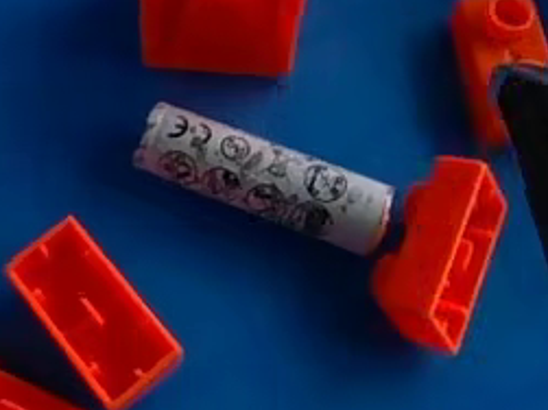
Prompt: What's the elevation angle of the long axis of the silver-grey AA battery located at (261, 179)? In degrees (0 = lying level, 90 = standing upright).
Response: 1°

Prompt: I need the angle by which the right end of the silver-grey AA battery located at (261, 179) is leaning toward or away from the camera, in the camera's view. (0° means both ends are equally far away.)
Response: 3° toward the camera

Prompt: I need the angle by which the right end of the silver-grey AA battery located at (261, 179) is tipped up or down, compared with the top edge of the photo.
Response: 22° down

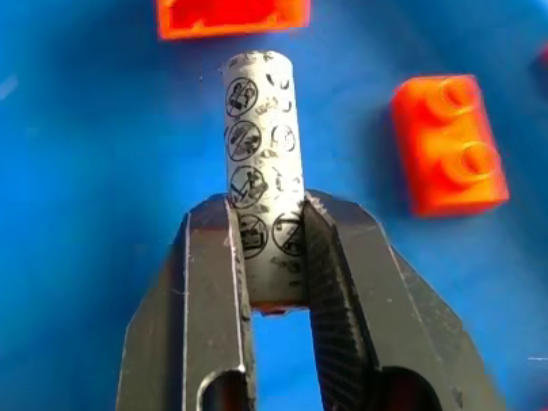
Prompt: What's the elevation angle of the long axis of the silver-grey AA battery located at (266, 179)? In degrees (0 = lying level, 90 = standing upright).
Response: 3°

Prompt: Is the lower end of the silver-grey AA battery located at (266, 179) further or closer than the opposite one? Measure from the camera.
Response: closer

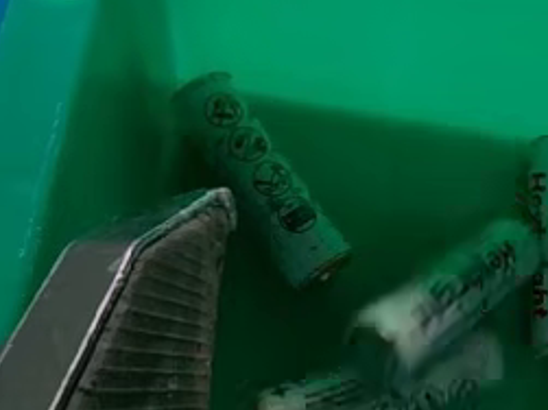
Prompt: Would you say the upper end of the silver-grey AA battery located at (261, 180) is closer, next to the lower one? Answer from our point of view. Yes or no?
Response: no

